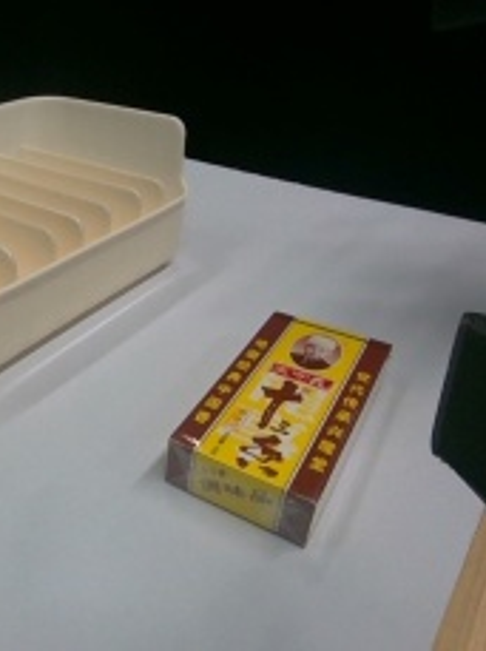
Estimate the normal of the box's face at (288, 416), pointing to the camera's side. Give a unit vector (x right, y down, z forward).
x=0.12, y=-0.84, z=-0.52
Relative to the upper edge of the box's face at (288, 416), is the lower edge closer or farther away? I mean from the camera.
closer
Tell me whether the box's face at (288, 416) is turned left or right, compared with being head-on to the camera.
right
